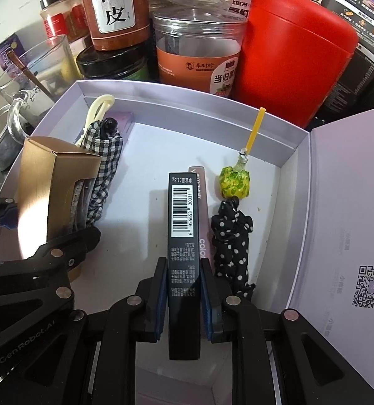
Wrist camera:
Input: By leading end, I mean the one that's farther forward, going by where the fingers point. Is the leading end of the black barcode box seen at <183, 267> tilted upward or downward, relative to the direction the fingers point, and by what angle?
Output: Up by 62 degrees.
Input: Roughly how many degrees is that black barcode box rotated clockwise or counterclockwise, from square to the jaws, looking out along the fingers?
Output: CCW by 1 degree.
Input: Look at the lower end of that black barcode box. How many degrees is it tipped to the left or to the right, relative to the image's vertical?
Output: 0 degrees.
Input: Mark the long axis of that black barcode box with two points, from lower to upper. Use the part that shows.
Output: <184, 360> and <182, 172>
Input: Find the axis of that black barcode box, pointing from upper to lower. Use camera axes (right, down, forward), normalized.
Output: x=0.01, y=0.96, z=-0.28
